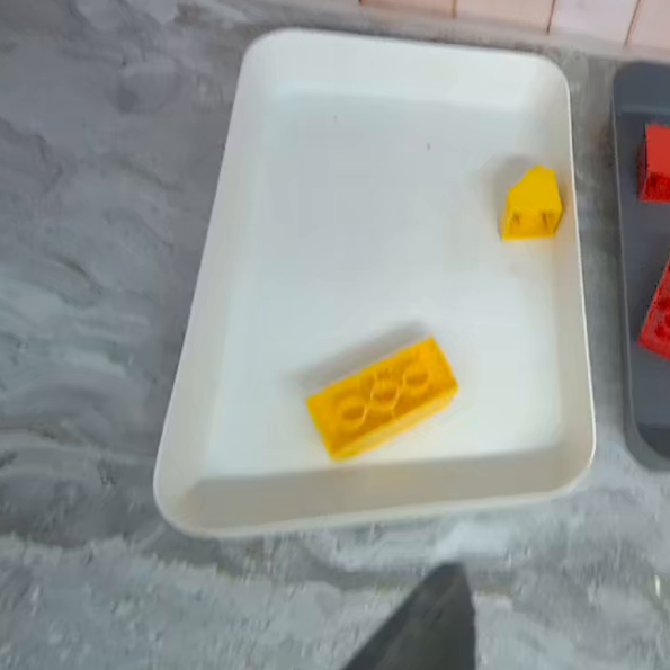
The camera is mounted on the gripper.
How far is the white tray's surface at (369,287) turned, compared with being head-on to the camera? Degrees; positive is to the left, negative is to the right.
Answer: 2
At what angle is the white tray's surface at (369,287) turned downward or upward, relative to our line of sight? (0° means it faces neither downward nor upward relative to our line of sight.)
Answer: 27 degrees up
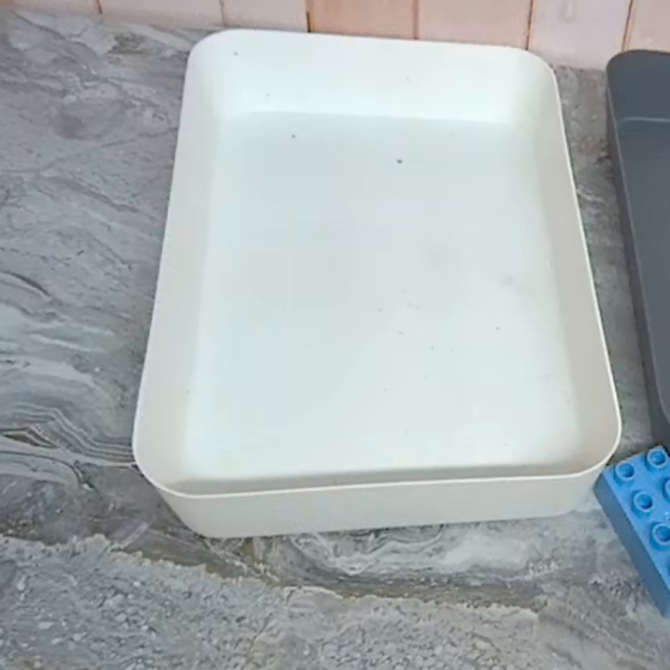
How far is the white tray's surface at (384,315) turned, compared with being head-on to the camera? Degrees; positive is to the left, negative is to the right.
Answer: 2
